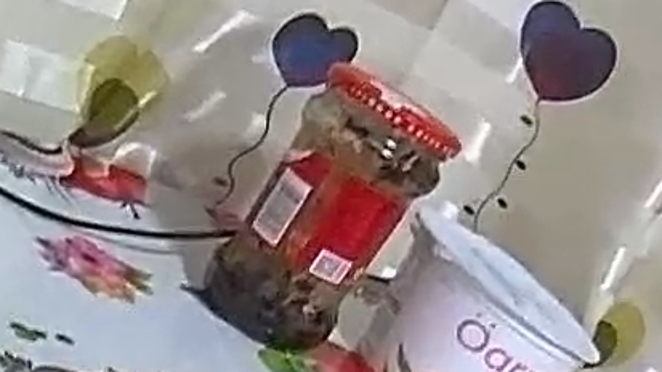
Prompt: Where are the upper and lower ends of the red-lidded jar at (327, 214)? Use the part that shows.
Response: (402, 94) and (251, 335)

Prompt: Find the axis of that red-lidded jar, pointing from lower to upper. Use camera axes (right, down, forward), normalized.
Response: [0.52, -0.83, -0.19]

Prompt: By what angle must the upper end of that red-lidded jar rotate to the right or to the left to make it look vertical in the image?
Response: Turn it to the left by 32 degrees

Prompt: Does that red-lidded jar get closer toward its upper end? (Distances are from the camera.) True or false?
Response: True

